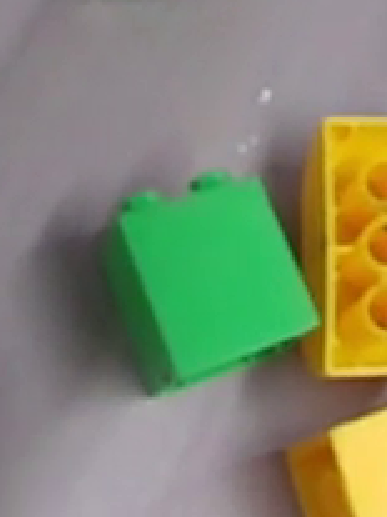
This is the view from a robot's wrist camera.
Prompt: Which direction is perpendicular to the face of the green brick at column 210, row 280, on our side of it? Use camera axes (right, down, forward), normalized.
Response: (0.18, -0.26, -0.95)

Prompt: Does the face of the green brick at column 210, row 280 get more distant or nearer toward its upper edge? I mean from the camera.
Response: more distant

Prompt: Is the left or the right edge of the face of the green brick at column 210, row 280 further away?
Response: the right edge

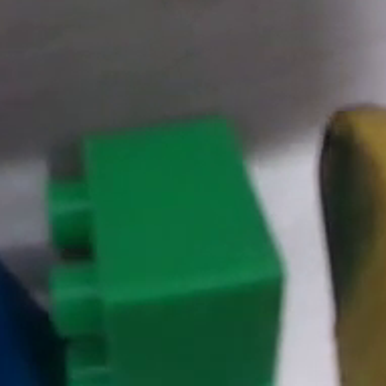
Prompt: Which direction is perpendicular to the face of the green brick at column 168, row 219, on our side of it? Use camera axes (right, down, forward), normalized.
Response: (-0.08, -0.77, -0.63)

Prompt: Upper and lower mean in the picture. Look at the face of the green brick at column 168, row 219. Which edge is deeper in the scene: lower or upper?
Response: the upper edge

